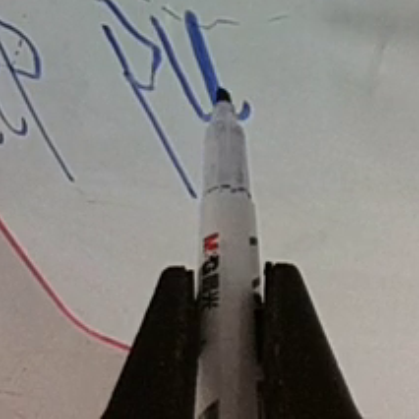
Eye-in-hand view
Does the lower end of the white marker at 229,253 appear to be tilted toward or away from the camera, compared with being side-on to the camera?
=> toward
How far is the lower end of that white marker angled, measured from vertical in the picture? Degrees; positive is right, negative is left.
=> 0
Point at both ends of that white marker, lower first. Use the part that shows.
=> 230,418 and 229,89
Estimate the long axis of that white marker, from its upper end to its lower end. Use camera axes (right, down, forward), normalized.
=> x=-0.03, y=0.54, z=-0.84
